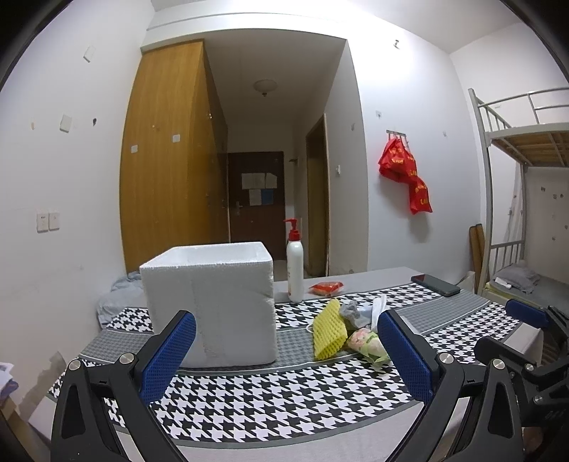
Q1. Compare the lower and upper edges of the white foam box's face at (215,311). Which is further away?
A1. lower

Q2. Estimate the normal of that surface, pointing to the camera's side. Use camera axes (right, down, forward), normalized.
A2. [0.22, 0.09, -0.97]

